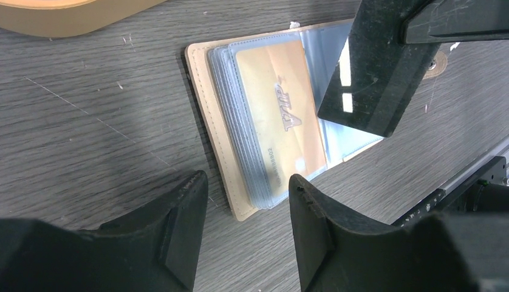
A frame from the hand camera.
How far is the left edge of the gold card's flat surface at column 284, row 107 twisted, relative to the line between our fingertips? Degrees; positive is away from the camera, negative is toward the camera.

-33

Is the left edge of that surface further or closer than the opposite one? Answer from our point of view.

closer

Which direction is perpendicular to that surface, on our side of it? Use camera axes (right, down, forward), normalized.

(0.56, 0.03, -0.83)

